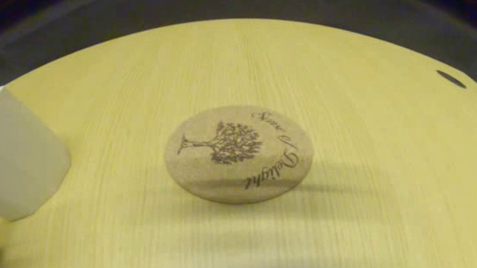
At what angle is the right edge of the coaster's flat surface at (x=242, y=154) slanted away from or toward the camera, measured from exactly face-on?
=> 0°.
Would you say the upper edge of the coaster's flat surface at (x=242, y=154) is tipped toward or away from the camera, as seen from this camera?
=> Away from the camera.
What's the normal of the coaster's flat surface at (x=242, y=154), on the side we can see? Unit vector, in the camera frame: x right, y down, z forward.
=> x=-0.01, y=-0.69, z=-0.73
